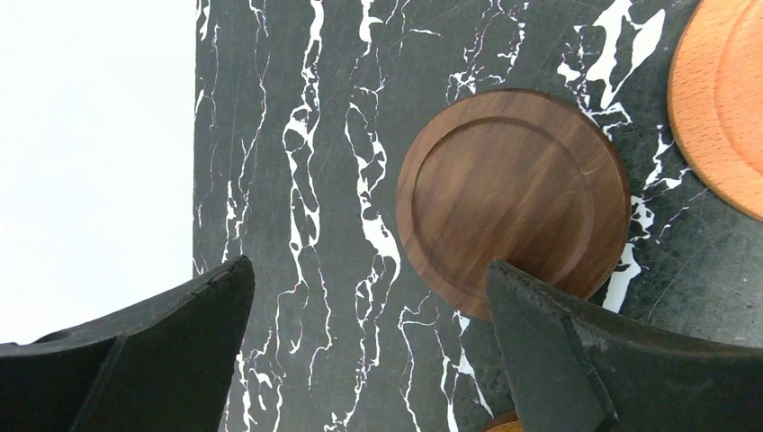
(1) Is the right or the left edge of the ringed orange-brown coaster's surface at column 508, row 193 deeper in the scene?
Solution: left
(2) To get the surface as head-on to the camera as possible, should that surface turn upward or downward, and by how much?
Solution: turn it up by 4 degrees
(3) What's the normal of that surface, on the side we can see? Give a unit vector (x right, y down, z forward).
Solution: (-0.60, 0.11, -0.79)
